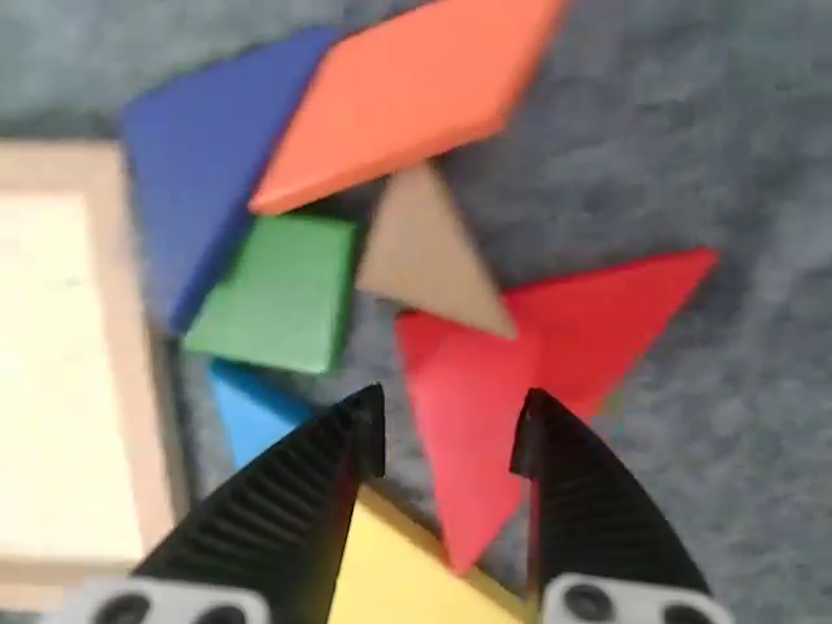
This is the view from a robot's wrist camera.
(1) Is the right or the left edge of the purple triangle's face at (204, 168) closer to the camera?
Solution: the right edge
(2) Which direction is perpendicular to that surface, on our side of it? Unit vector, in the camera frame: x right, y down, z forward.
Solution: [-0.15, -0.05, -0.99]
